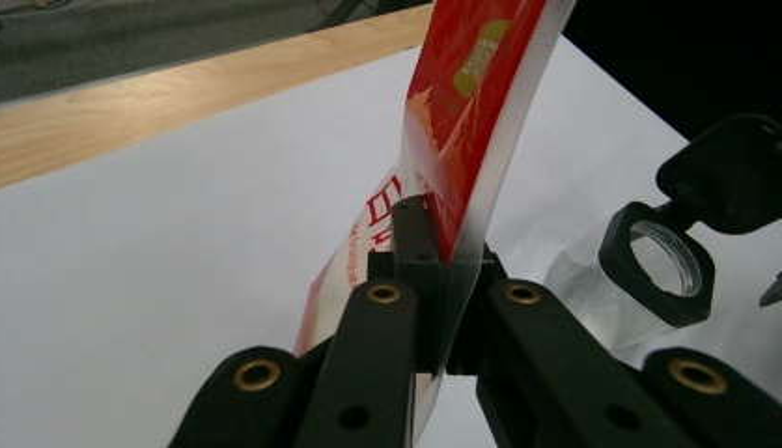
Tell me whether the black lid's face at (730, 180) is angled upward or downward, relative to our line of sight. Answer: Down
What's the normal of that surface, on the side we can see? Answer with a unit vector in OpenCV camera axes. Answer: x=-0.57, y=0.57, z=-0.59
